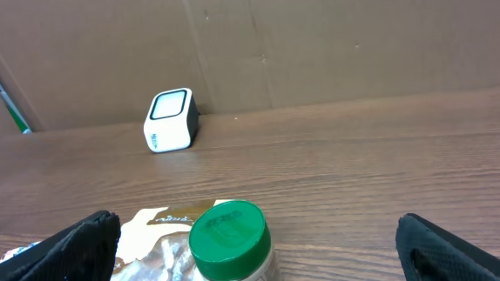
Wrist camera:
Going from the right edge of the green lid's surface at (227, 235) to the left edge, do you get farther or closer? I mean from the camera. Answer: Farther
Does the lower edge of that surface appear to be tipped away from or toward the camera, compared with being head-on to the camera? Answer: Toward the camera
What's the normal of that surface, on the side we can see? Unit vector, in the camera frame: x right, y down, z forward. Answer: [-0.22, -0.85, -0.48]
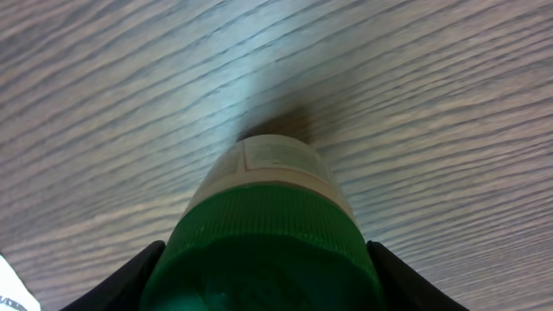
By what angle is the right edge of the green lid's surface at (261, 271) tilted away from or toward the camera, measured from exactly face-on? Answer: Away from the camera by 1°
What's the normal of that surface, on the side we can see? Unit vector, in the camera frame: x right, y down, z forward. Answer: [0.06, 0.17, -0.98]
